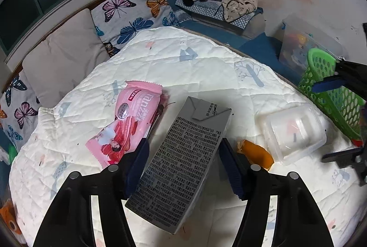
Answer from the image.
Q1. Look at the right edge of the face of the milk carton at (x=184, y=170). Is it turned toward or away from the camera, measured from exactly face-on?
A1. Toward.

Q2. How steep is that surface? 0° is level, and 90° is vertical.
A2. 1°.

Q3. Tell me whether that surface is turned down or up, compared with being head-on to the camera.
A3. Up.

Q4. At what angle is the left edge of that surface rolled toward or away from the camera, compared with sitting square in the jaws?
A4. 9° away.

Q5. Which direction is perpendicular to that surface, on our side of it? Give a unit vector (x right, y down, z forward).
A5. (-0.14, -0.46, -0.88)

